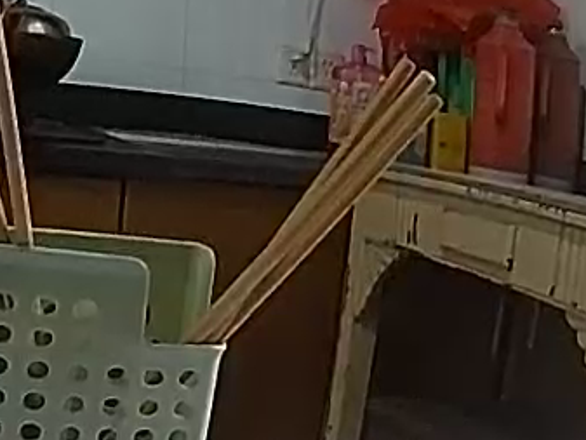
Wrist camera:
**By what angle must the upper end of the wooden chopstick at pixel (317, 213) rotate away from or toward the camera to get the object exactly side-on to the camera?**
turn it away from the camera by 4°

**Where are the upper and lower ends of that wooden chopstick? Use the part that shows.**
(430, 75) and (199, 349)

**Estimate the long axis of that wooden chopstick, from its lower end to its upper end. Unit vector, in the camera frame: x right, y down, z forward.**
[0.66, -0.75, -0.09]

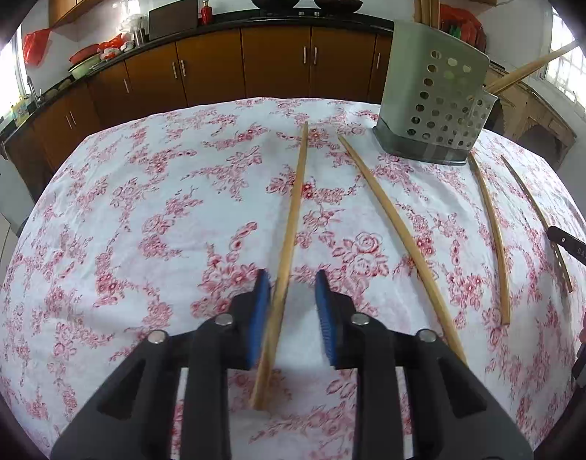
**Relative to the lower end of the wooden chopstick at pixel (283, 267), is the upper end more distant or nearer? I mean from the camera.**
more distant

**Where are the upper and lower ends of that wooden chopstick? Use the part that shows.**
(308, 122) and (259, 410)

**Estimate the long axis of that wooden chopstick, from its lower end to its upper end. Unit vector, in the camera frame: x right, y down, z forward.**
[0.13, -0.80, 0.58]

